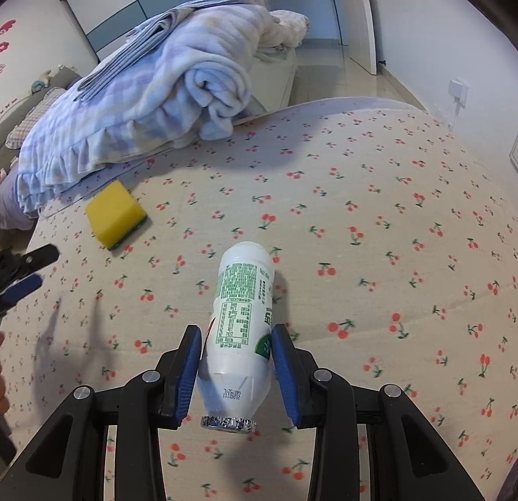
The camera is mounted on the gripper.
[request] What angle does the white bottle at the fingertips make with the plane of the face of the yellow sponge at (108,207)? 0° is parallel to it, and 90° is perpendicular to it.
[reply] 9 degrees
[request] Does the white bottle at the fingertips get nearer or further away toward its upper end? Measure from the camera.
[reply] further away
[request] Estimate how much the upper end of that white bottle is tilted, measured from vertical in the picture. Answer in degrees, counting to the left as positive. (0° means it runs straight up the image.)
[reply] -7
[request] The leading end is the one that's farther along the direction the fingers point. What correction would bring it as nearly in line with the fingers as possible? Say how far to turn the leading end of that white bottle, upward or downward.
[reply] turn it 41 degrees down
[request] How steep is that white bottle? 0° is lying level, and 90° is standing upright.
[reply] 7 degrees
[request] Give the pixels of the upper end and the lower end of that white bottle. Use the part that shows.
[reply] (250,241) and (226,431)
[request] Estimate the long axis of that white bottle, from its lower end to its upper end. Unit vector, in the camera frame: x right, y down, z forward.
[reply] [0.07, -0.77, 0.64]
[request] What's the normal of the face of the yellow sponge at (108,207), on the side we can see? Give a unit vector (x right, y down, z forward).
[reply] [-0.18, -0.50, -0.85]
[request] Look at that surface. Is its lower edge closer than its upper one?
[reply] yes
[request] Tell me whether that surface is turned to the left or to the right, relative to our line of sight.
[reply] left
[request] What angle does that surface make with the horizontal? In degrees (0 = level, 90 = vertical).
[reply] 3 degrees
